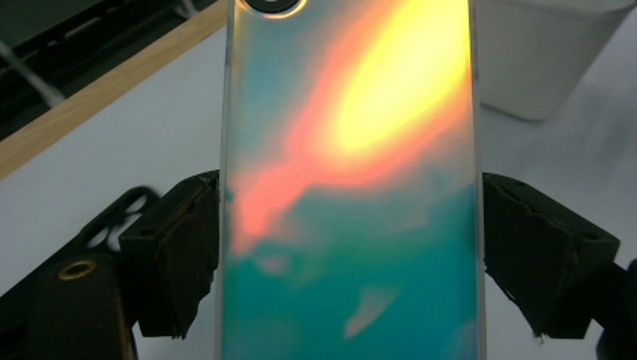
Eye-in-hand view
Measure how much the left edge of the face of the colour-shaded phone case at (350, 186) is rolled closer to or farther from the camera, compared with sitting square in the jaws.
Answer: 2 degrees closer
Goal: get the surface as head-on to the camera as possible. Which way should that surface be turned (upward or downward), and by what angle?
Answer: Turn it 3 degrees down
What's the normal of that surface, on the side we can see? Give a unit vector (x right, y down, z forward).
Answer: x=0.03, y=-0.07, z=-1.00
